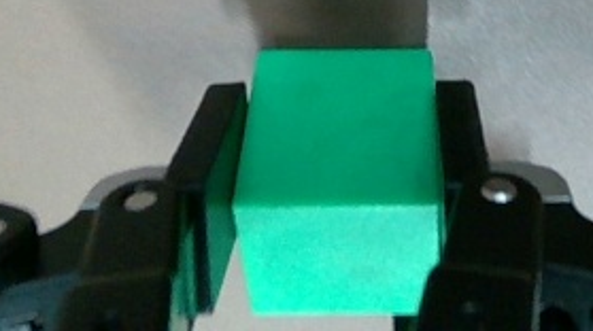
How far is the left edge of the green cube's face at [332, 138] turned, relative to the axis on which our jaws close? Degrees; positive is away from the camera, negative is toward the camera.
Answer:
-1
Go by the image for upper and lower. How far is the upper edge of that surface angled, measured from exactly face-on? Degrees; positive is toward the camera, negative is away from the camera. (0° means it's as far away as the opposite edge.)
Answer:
-40
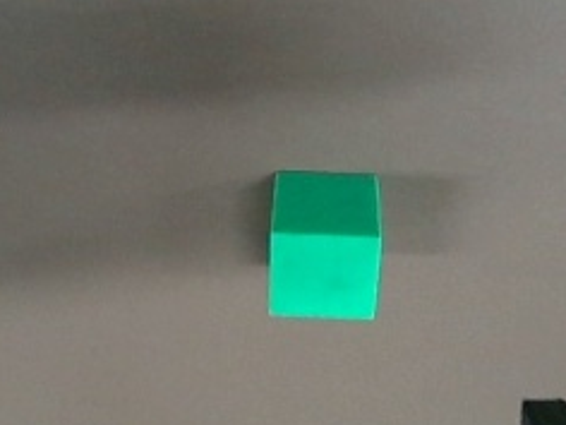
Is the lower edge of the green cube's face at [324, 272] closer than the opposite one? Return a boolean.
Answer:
false
